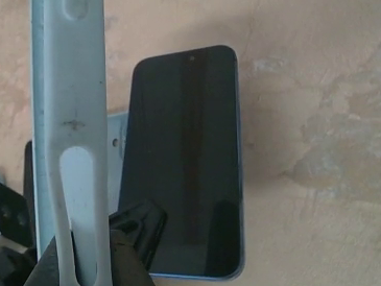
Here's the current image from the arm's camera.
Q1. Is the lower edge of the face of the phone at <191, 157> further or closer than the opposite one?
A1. closer

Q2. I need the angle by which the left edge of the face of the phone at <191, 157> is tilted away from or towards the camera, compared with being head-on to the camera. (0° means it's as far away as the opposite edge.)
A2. 17 degrees away from the camera

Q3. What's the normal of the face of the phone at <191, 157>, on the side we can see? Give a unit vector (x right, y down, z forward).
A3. [-0.27, -0.41, -0.87]

